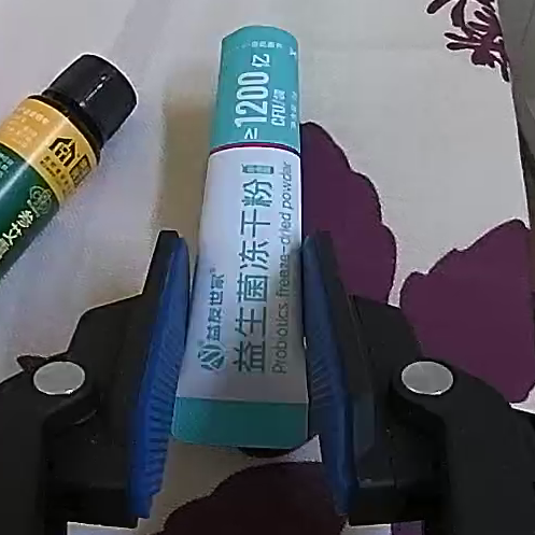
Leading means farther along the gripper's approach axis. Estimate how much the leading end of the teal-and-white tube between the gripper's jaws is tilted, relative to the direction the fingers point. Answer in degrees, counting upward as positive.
38
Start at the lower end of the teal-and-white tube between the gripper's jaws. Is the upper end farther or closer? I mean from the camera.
farther
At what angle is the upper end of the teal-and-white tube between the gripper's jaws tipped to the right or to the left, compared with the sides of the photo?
right by 3 deg
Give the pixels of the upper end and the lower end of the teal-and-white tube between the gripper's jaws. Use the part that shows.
(259, 25) and (238, 449)
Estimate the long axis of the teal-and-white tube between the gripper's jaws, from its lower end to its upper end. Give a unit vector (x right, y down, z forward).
[0.03, -0.93, 0.37]
